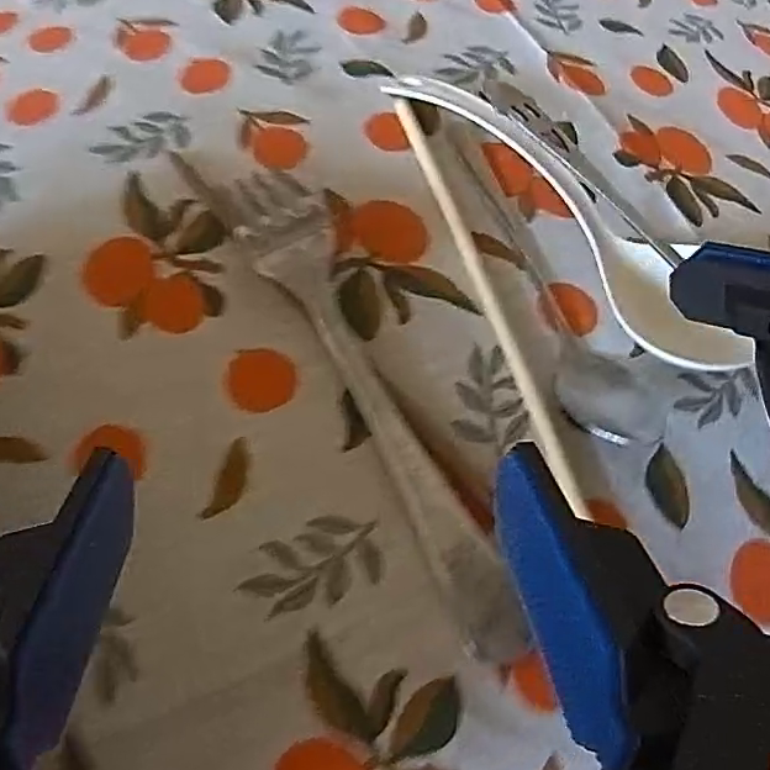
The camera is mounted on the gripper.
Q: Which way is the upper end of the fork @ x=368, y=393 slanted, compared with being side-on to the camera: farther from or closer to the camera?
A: Farther
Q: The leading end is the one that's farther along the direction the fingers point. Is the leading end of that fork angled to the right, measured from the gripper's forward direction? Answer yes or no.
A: No
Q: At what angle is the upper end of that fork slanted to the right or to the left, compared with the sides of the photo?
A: 29° left
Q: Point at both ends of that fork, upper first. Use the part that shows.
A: x=223, y=124 and x=514, y=659
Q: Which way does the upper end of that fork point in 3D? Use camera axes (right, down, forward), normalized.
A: (-0.45, -0.82, 0.36)
